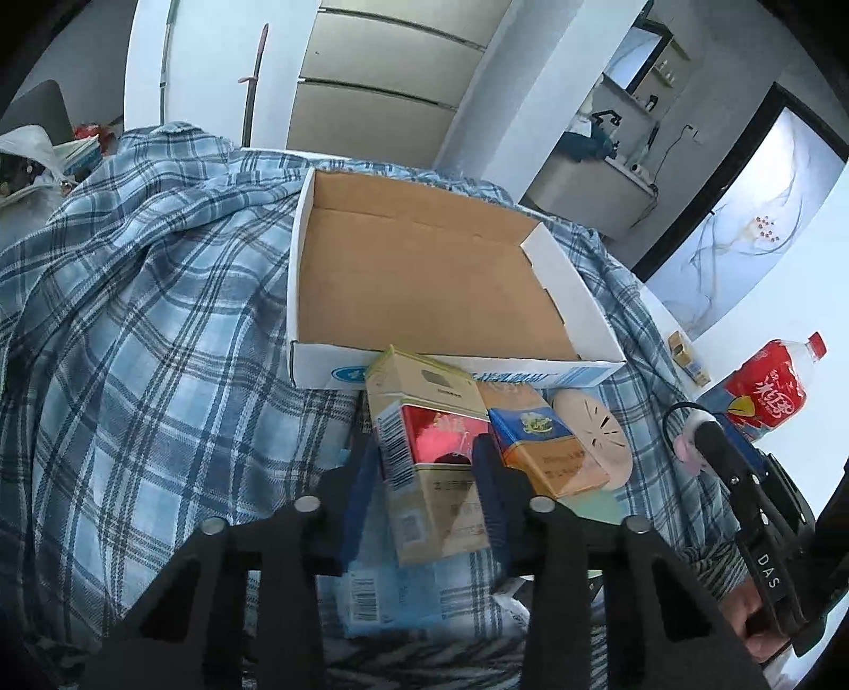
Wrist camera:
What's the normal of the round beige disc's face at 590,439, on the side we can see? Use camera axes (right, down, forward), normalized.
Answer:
[0.46, -0.69, -0.56]
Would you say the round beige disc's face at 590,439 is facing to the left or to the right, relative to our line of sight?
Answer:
Right
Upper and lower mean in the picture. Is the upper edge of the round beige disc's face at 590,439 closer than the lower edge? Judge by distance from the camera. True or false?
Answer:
False
